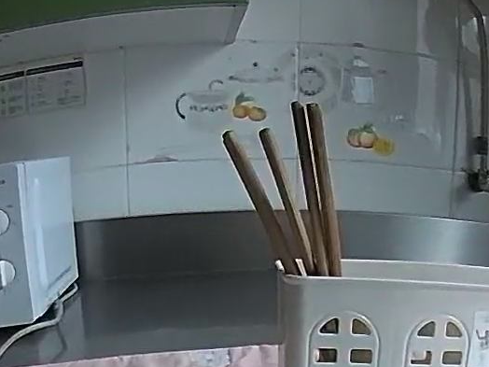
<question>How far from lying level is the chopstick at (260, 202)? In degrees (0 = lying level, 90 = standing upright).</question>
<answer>66°</answer>
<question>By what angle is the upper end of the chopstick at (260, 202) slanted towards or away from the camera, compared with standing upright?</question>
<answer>towards the camera by 7°</answer>
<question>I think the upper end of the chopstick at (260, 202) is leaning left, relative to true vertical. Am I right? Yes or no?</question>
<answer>yes</answer>
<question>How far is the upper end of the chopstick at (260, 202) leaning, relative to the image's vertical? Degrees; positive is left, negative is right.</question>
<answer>25</answer>
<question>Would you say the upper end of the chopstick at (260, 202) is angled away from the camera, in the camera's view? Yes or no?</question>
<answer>no</answer>
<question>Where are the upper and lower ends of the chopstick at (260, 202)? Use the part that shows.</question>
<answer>(226, 131) and (292, 273)</answer>
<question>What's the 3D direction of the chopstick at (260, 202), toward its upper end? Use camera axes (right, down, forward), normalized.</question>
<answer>x=-0.41, y=-0.90, z=-0.16</answer>
